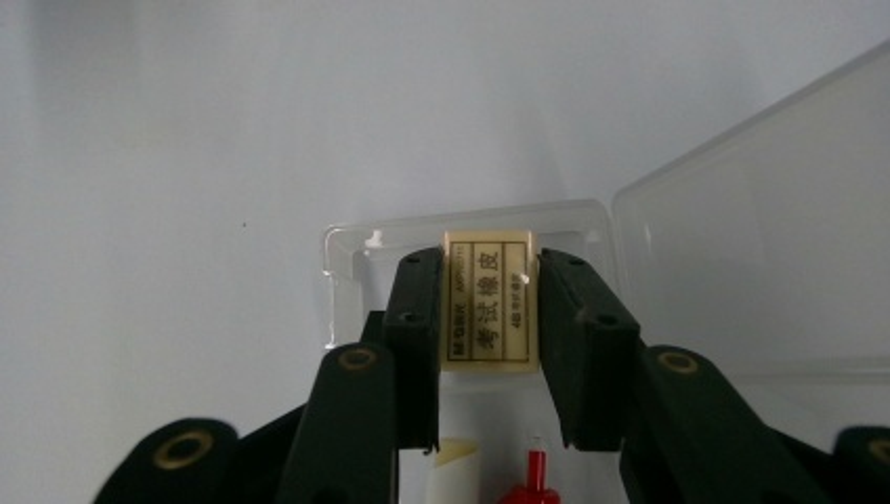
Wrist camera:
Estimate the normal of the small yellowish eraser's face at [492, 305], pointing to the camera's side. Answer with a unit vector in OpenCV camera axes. x=-0.09, y=-0.10, z=-0.99
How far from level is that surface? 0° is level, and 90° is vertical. 8 deg
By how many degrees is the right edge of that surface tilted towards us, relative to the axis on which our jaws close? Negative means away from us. 5
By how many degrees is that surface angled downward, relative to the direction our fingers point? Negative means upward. -24
